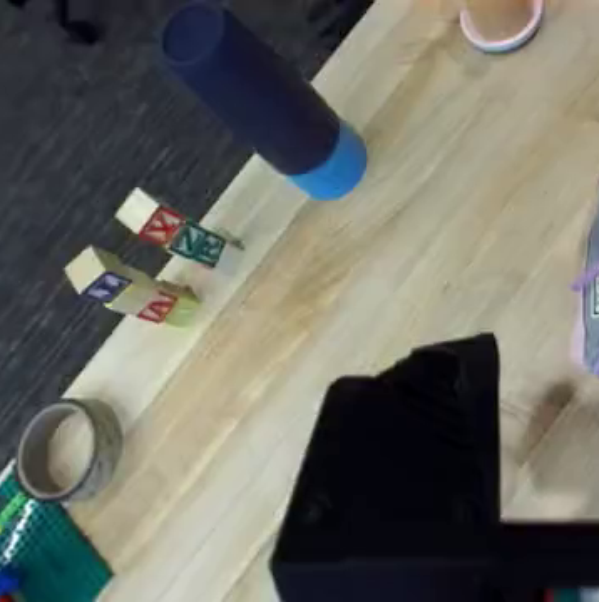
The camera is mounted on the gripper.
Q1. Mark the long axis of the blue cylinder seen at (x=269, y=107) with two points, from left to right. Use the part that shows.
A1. (x=173, y=15) and (x=352, y=186)

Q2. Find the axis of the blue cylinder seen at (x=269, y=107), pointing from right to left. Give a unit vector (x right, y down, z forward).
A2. x=-0.57, y=-0.34, z=-0.75

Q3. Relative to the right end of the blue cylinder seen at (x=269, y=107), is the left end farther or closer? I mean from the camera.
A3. closer

